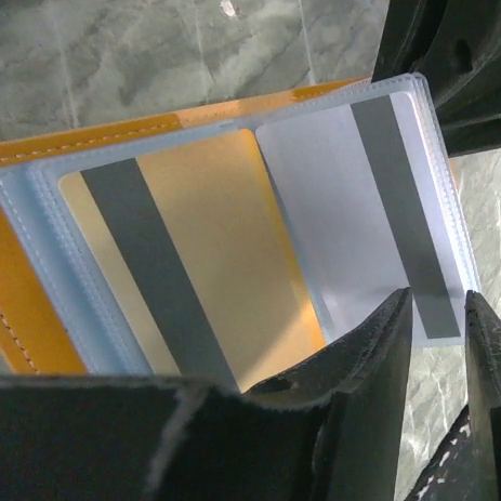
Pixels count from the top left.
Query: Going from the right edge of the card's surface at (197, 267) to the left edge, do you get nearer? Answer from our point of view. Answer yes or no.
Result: yes
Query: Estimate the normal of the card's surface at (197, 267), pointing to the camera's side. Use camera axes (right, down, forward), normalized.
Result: (0.53, 0.04, -0.85)
